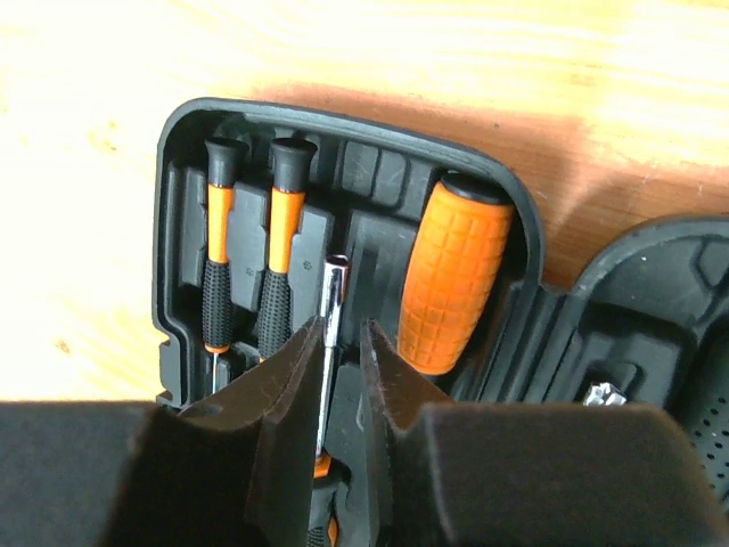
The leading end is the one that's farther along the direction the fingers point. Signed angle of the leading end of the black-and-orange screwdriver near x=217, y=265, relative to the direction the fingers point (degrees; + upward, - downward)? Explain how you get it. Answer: Ends: upper x=221, y=138; lower x=215, y=392
Axis, lower to upper (right, down, forward): x=0.17, y=-0.88, z=-0.45
Fingers: x=0.00, y=-0.77, z=0.64
Result: 67
